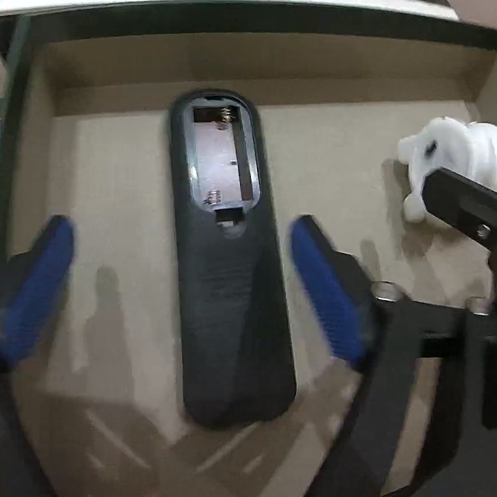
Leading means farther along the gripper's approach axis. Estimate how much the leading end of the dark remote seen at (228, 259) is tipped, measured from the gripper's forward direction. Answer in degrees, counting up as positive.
49

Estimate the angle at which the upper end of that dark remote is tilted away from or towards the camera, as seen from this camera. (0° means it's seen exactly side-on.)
away from the camera by 5 degrees

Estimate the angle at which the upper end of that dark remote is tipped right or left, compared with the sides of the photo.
left by 6 degrees

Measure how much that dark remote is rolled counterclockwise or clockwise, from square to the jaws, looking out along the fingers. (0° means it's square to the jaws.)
counterclockwise by 5 degrees

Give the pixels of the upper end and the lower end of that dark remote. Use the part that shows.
(208, 88) and (241, 426)

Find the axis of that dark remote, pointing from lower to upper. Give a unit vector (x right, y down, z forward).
[-0.12, -0.99, 0.09]

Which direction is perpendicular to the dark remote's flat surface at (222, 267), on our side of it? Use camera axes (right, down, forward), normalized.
[0.22, -0.11, -0.97]

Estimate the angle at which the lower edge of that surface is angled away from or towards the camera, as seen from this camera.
towards the camera by 3 degrees

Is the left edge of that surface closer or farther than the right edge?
closer

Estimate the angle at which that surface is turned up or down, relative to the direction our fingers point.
up by 41 degrees

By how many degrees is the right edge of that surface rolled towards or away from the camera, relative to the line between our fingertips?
away from the camera by 1 degree

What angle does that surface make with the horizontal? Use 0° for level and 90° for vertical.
2 degrees

